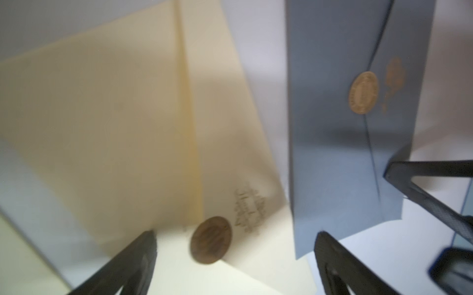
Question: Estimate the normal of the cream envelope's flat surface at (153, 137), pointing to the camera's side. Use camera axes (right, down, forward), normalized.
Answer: x=0.23, y=0.25, z=-0.94

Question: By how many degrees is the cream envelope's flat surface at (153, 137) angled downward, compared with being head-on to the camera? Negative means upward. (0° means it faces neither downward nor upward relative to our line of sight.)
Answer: 12

